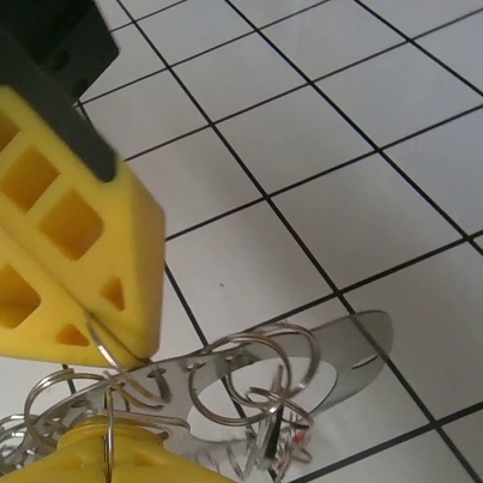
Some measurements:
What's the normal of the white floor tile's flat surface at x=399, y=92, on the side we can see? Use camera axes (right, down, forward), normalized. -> (0.03, -0.57, -0.82)
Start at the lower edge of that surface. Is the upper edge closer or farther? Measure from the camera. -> farther
